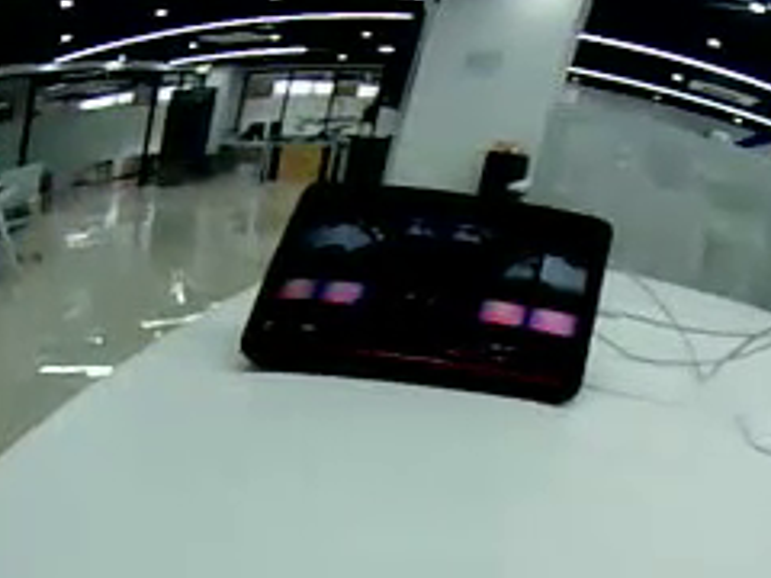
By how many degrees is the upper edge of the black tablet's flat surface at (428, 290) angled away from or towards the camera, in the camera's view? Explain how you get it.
Normal (right, down, forward): (-0.11, -0.50, -0.86)
Result: away from the camera by 30°

